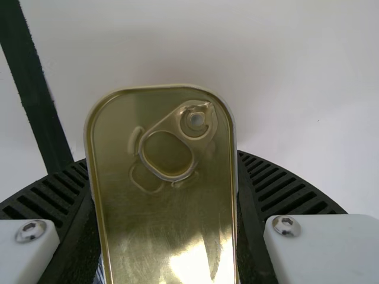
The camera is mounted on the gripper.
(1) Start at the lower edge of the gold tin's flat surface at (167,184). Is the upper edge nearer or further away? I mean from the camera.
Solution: nearer
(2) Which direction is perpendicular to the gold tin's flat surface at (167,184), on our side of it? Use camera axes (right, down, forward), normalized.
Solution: x=0.07, y=0.09, z=-0.99
